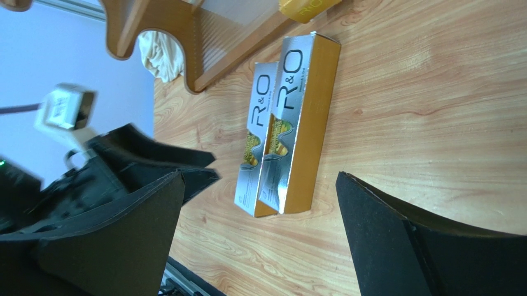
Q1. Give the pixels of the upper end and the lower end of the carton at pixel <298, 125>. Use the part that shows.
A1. <311, 31> and <286, 214>

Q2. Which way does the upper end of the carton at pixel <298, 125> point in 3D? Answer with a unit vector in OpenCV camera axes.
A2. x=0.11, y=-0.98, z=-0.16

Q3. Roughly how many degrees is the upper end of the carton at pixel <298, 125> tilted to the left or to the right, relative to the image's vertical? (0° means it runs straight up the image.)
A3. to the right by 8 degrees

